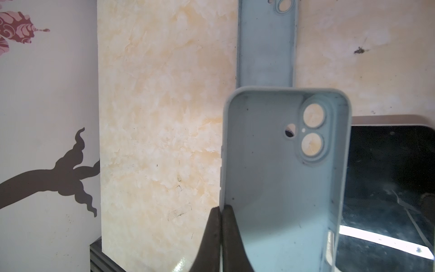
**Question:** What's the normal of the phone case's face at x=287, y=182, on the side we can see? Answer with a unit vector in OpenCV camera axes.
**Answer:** (0.02, 0.16, -0.99)

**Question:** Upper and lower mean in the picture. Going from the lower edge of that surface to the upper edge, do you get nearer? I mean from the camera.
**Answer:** Yes

